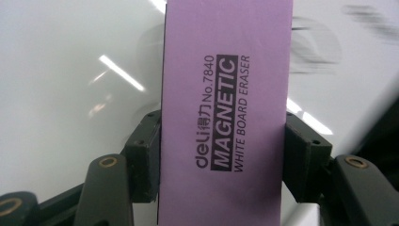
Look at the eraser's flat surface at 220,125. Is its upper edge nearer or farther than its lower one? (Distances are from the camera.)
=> Nearer.
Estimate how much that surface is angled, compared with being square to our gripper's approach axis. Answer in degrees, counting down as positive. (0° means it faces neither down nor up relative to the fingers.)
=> -13
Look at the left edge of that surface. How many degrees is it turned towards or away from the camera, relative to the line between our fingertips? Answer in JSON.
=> {"direction": "away", "degrees": 2}
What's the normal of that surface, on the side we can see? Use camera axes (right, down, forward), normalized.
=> x=-0.03, y=0.09, z=-1.00
